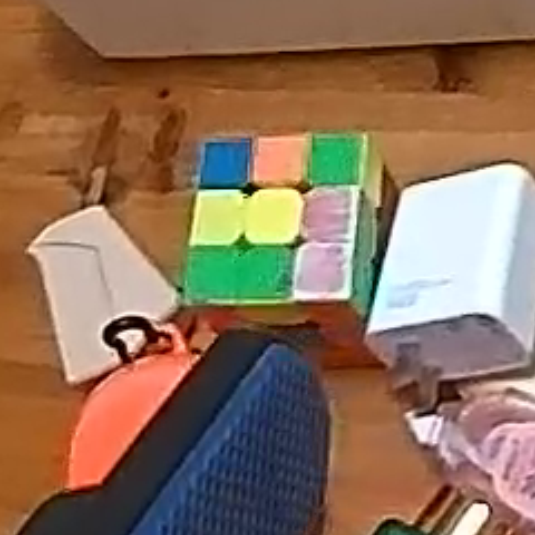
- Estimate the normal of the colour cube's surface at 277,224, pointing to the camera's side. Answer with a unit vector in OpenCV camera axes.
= (-0.37, -0.40, -0.84)
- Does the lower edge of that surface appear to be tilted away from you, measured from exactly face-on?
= No.
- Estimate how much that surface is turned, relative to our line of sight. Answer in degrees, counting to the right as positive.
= -23
